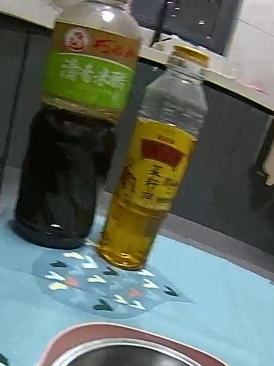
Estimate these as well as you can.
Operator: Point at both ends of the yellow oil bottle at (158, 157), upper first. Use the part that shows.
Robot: (193, 46) and (118, 268)
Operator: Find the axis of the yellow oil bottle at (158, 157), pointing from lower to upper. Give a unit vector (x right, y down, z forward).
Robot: [0.32, -0.92, -0.25]
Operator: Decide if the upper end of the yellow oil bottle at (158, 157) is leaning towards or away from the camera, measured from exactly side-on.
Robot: towards
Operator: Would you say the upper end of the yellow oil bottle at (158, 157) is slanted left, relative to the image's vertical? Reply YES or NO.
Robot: NO
